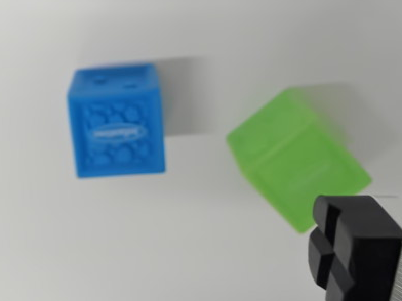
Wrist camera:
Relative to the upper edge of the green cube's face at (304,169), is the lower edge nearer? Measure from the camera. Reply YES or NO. NO
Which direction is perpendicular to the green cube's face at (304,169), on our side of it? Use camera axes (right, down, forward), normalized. x=0.13, y=0.45, z=-0.88
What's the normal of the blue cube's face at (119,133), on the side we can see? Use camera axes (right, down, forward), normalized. x=0.14, y=0.38, z=-0.92
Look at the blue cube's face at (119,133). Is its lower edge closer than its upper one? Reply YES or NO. NO
